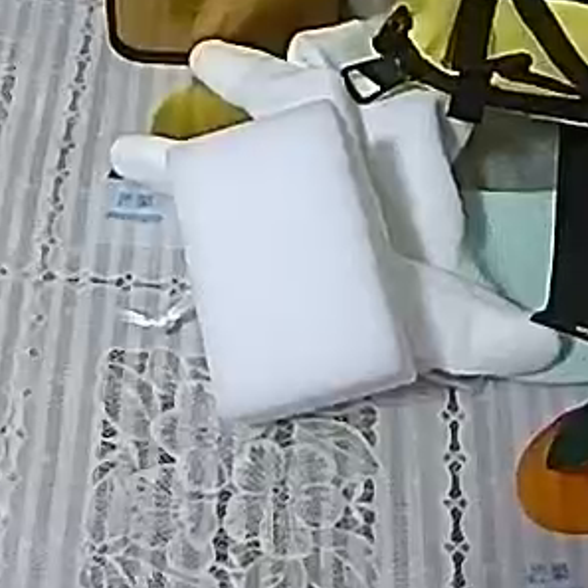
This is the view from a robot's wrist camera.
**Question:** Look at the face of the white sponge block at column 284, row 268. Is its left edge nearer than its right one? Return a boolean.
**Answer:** False

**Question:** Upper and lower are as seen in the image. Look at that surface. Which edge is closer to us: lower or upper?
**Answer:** Lower

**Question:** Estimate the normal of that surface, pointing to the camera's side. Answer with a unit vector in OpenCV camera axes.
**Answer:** [-0.22, -0.16, -0.96]

